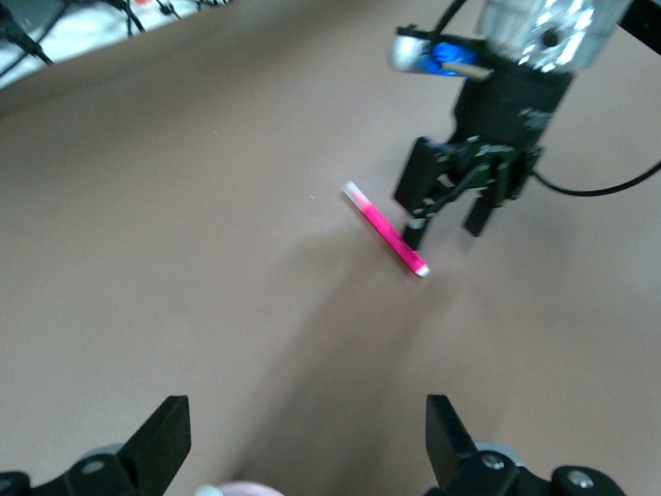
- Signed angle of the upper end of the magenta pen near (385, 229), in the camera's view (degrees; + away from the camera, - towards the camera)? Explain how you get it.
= Ends: upper (345, 184); lower (426, 276)
Axis, lower to upper (right, down, forward): (-0.60, -0.74, 0.29)
Result: 14
